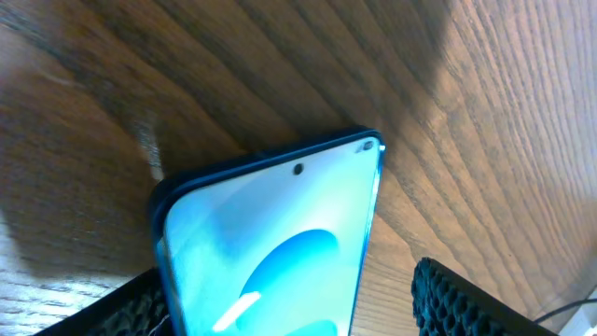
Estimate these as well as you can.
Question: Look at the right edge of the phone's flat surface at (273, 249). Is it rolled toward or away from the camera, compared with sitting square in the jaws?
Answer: Away

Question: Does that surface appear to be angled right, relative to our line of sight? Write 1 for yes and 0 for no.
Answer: 1

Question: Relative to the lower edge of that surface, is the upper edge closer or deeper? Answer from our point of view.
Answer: Closer

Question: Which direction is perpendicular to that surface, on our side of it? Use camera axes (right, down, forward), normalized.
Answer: x=0.57, y=0.35, z=-0.74

